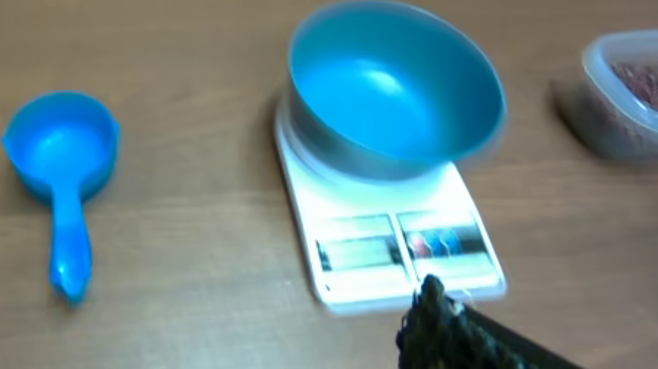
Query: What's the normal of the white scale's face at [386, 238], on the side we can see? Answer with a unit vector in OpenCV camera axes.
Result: (0.34, -0.41, -0.85)
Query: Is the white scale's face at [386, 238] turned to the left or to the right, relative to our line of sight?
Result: to the right
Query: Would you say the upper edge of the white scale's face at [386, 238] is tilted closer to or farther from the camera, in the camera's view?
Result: farther from the camera
